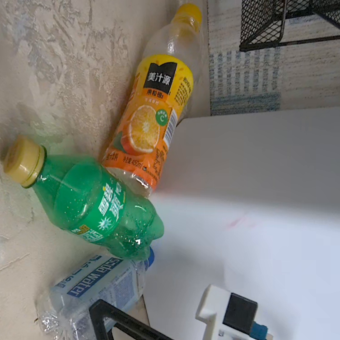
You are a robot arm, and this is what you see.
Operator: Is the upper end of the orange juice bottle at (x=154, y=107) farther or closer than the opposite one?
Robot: Farther.
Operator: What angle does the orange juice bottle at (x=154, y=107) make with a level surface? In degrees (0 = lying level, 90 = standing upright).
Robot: 3 degrees.
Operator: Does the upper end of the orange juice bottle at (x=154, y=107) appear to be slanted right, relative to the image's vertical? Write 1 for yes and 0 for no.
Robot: 1
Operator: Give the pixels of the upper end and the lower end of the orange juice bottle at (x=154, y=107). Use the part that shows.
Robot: (x=195, y=5) and (x=122, y=187)
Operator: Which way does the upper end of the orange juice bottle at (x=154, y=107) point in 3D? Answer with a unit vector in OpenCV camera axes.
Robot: x=0.28, y=-0.77, z=0.56
